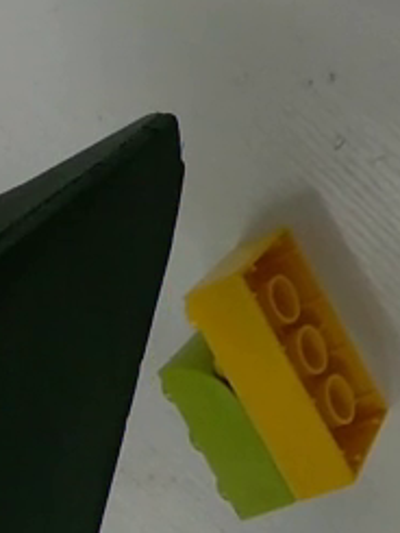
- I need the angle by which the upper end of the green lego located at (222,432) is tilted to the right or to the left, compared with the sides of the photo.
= left by 30 deg
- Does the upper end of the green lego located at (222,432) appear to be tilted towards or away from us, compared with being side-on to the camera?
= towards
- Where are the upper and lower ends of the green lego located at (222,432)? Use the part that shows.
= (175,349) and (272,518)
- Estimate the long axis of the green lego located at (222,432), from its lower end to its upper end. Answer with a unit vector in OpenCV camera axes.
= (-0.51, -0.85, -0.12)
